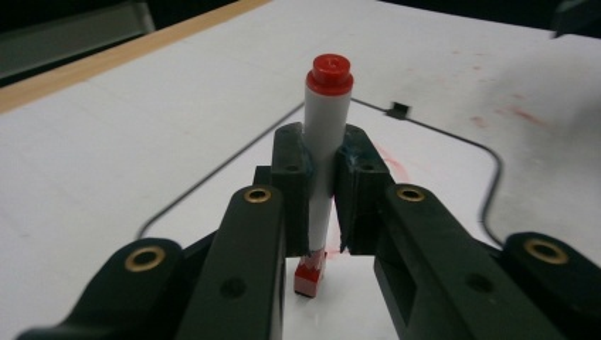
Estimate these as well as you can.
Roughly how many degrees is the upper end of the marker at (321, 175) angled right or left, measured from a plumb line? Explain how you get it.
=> Ends: upper (331, 54); lower (311, 297)
Axis, lower to upper (right, down, forward): x=0.03, y=-0.84, z=-0.55
Up: x=0.00, y=-0.71, z=-0.71
Result: Right by 1 deg.
